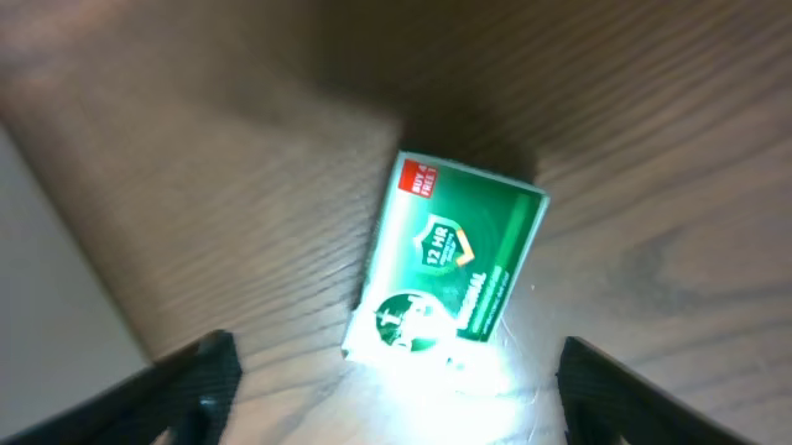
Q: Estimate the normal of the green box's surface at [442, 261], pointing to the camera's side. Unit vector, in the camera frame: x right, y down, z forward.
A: x=-0.10, y=0.22, z=-0.97
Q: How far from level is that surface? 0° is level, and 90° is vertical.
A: 1 degree
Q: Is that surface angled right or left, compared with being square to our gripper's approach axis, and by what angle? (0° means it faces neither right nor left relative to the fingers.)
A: left by 6 degrees
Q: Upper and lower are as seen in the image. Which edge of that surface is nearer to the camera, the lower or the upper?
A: upper
